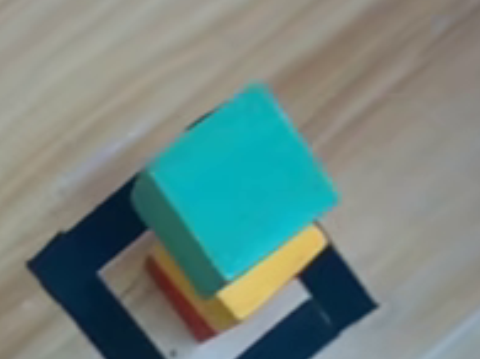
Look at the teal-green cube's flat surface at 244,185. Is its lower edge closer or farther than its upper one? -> Closer
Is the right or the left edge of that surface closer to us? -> Left
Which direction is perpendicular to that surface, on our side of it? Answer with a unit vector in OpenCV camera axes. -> (0.18, -0.23, -0.95)
